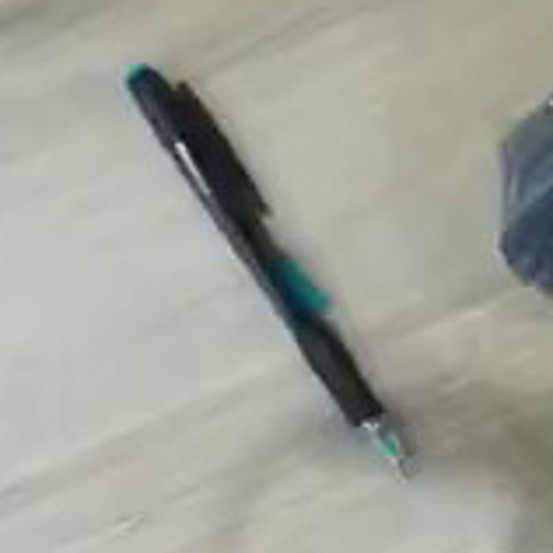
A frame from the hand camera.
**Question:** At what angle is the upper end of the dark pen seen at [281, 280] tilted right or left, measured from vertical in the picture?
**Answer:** 32 degrees left.

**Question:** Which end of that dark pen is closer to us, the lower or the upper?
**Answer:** Lower.

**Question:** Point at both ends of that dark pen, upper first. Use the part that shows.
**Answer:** [145, 63] and [404, 475]

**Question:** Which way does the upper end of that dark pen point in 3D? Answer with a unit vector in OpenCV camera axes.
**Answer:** [-0.48, -0.85, 0.22]

